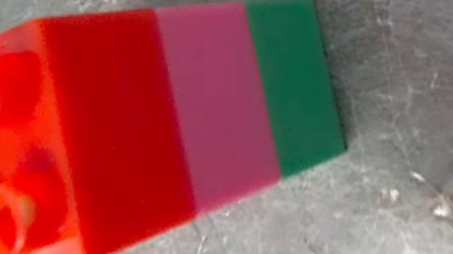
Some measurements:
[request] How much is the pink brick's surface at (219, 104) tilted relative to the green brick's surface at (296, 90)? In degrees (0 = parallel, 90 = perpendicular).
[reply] 0°
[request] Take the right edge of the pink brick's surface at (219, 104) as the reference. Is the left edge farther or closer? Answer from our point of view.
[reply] Closer
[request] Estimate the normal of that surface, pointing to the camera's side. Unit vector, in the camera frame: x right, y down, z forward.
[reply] x=0.63, y=-0.14, z=-0.76
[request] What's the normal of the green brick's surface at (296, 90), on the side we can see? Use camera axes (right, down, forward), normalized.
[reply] x=0.63, y=-0.13, z=-0.76
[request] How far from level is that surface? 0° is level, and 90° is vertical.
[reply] 89°
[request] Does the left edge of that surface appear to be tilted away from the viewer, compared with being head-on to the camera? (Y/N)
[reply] N
